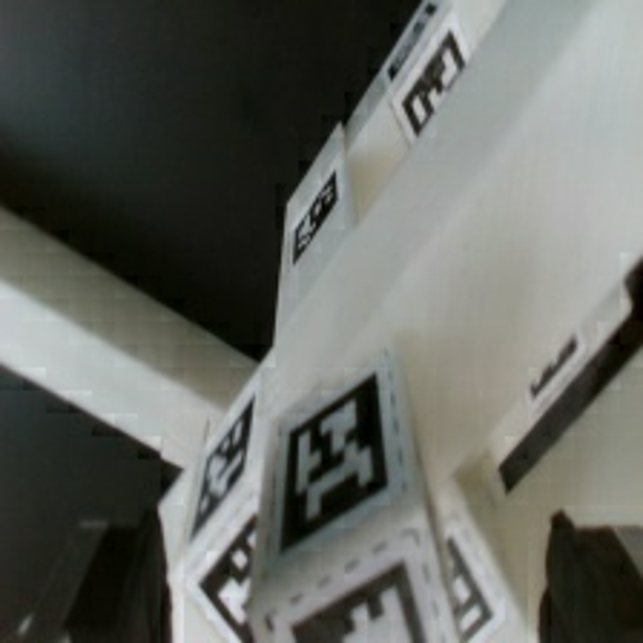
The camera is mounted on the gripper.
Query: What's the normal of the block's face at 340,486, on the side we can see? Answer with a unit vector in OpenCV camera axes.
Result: (-0.42, -0.80, -0.42)
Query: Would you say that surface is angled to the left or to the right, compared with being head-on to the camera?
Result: Left.
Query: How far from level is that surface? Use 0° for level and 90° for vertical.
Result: 89°.
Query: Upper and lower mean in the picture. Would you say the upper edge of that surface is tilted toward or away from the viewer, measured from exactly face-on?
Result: Away.
